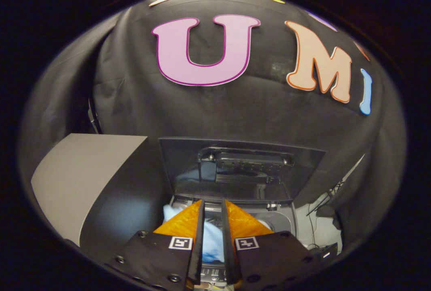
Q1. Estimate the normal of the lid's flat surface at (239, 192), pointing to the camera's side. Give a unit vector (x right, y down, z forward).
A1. (-0.12, 0.53, -0.84)

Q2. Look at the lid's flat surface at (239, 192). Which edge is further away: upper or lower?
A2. Lower.

